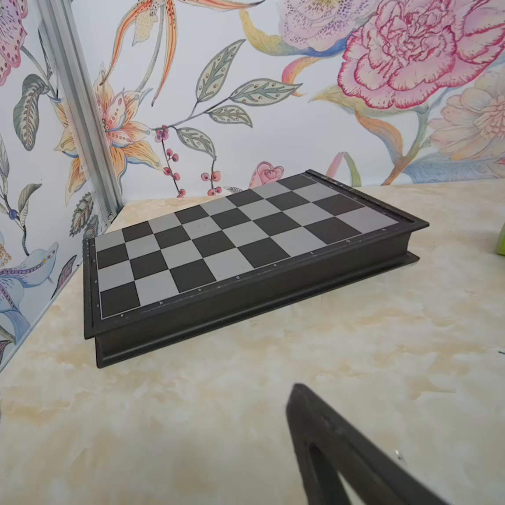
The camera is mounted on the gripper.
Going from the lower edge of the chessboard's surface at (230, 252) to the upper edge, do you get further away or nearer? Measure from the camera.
further away
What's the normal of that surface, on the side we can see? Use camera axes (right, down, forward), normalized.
(-0.03, -0.81, -0.59)
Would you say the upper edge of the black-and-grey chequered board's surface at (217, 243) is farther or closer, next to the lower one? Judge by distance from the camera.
farther
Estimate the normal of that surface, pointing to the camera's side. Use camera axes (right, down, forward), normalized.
(-0.03, -0.81, -0.59)
